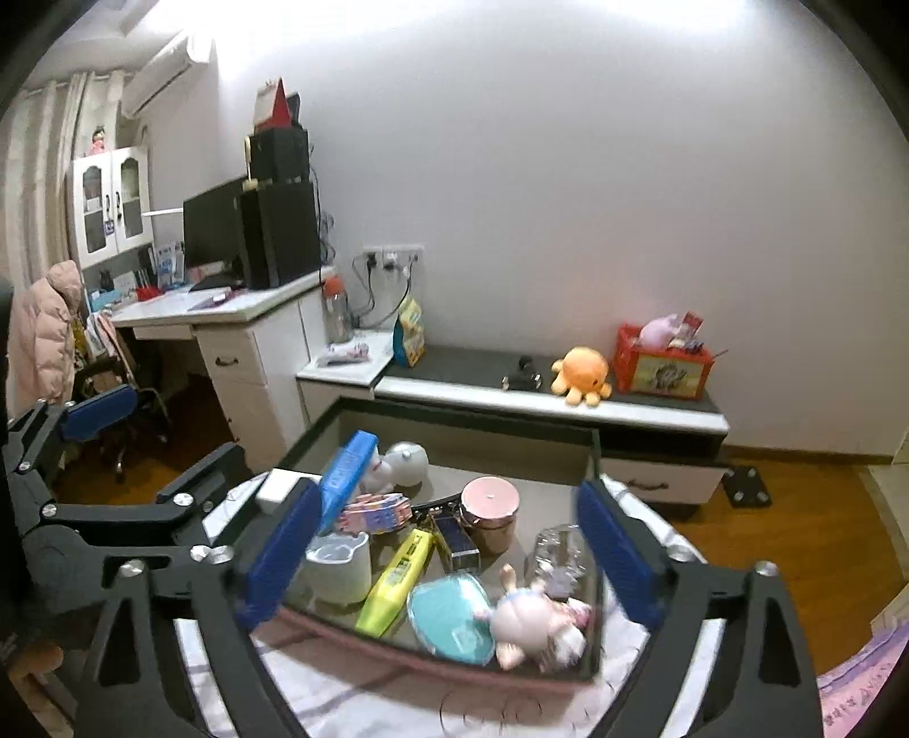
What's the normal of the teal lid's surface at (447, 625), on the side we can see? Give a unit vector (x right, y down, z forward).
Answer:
(0.00, -0.85, -0.53)
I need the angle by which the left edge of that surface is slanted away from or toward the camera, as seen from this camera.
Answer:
0°
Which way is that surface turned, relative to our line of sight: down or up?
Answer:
Up
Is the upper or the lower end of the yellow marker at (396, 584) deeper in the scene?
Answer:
The upper end
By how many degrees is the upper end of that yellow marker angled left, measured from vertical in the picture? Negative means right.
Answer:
-31
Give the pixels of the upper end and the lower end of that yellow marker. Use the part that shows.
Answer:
(427, 530) and (364, 636)
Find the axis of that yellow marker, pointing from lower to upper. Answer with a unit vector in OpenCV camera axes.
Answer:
(0.37, -0.47, 0.80)
